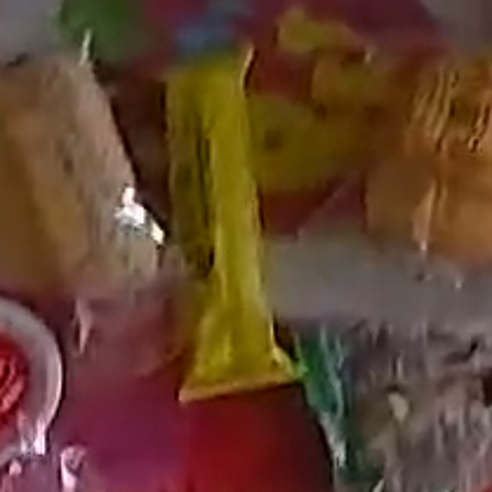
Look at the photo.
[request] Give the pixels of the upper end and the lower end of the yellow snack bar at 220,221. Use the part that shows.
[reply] 202,50 and 240,393
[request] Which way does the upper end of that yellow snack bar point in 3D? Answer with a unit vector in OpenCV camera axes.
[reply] x=-0.10, y=-0.79, z=0.61
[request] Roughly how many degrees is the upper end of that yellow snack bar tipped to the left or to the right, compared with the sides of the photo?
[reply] 6 degrees to the left.
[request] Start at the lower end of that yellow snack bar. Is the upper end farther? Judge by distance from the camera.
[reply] Yes.
